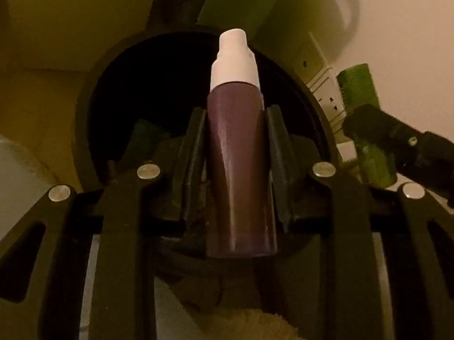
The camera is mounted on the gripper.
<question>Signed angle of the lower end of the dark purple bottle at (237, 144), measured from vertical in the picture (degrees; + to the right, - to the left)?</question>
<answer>2</answer>
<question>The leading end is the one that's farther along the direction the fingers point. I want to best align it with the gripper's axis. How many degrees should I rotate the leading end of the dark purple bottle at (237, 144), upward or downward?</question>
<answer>turn it downward by 34 deg</answer>
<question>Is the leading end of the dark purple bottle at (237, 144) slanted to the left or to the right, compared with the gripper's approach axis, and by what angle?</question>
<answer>to the left by 1 deg</answer>
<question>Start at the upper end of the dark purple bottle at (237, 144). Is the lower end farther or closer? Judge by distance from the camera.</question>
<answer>closer</answer>
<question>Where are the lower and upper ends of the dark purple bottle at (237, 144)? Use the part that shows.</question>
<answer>(240, 257) and (234, 29)</answer>
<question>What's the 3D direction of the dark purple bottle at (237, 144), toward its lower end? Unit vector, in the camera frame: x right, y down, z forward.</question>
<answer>x=0.01, y=0.96, z=-0.28</answer>
